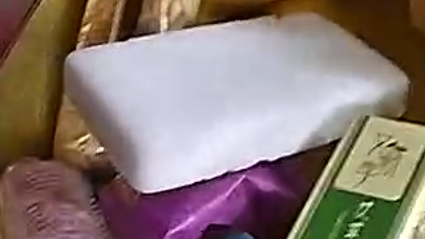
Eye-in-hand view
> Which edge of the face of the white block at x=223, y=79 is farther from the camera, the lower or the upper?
Upper.
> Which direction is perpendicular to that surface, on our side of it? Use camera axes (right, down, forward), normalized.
(0.05, -0.81, -0.58)
